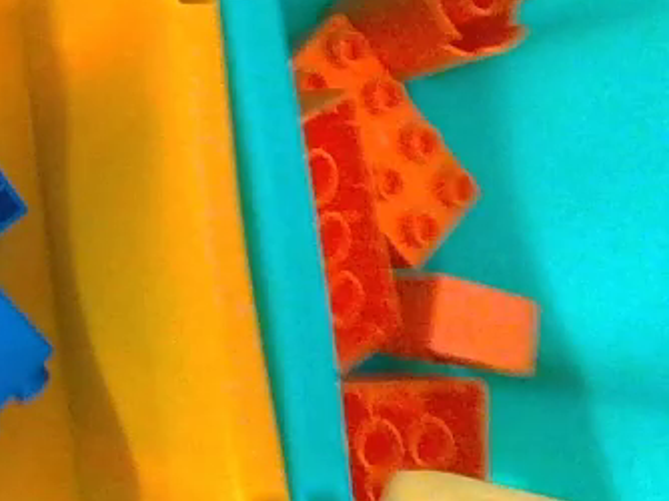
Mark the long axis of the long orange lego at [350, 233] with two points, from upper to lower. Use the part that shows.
[325, 102] and [376, 367]
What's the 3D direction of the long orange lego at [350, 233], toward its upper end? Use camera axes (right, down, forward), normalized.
(-0.17, -0.94, -0.31)
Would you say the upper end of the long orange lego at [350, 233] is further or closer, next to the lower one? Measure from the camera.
closer
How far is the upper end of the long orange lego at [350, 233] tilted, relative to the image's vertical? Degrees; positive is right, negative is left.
-11
